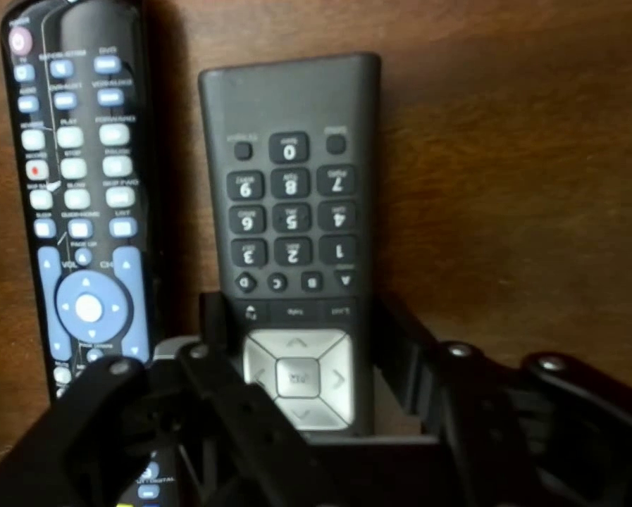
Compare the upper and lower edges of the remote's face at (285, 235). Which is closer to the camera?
Upper.

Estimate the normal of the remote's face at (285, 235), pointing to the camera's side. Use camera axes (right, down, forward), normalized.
x=0.03, y=0.23, z=-0.97

